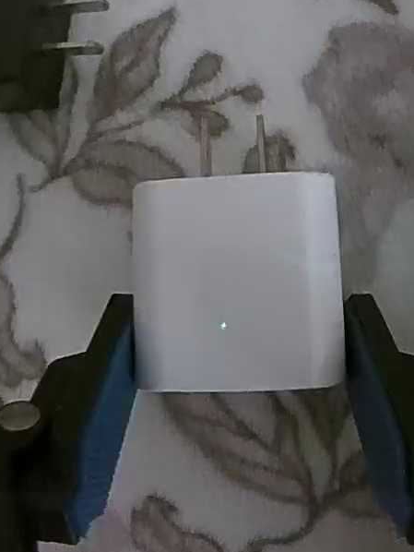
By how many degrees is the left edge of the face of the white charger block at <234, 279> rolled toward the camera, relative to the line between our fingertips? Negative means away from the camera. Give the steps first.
Normal (right, down, forward): [-0.07, 0.00, -1.00]
Line between the fingertips: [1.00, 0.01, -0.05]
Result: -1

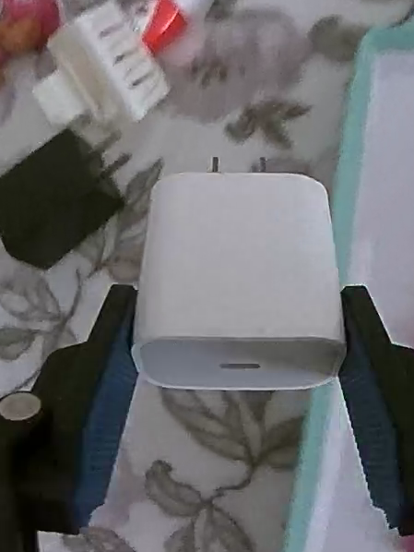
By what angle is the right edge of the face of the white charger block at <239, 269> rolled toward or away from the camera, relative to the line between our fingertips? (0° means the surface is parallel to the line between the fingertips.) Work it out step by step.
Normal (right, down, forward): [-0.05, -0.38, -0.92]
Line between the fingertips: [1.00, 0.01, -0.04]
Result: Toward by 1°.

